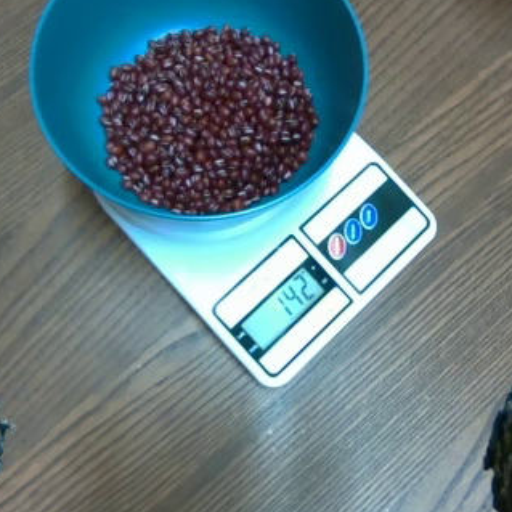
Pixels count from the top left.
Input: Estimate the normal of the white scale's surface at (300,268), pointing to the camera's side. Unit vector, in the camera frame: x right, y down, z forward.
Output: x=0.13, y=-0.15, z=-0.98
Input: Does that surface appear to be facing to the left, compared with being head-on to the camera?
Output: no
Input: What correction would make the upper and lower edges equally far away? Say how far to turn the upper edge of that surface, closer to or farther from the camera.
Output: turn it closer to the camera by 8 degrees
